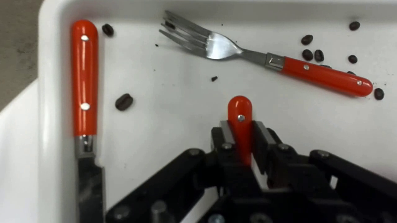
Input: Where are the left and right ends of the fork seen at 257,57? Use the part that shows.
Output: 159,27 and 371,91
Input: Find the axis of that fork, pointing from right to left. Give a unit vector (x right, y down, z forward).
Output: [-0.96, -0.27, -0.07]
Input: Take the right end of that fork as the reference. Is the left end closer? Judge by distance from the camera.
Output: yes
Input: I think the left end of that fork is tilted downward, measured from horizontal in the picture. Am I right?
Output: no
